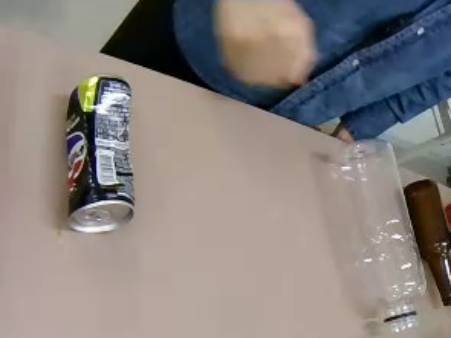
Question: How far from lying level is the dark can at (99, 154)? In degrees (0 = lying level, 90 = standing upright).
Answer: 1 degree

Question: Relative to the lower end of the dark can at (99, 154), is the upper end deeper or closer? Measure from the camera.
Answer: deeper

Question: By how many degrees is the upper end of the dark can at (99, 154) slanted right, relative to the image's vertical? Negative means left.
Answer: -3

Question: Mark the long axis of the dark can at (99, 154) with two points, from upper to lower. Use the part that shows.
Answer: (98, 76) and (105, 231)

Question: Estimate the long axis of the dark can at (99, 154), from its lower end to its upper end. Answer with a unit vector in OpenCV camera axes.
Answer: x=-0.16, y=-0.91, z=0.37

